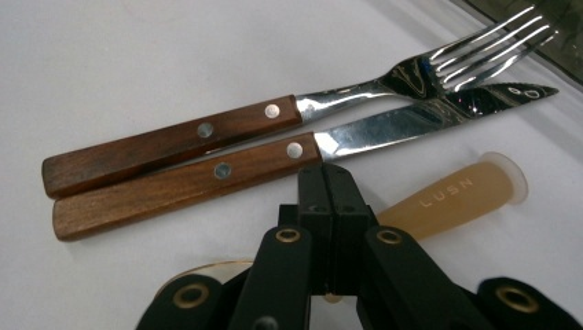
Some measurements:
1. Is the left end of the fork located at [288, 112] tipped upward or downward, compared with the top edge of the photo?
Down
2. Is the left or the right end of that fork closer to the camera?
Left
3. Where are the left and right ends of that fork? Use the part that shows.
[41, 182] and [552, 38]
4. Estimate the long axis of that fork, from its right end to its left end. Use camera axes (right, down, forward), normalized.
[-0.95, 0.29, -0.15]
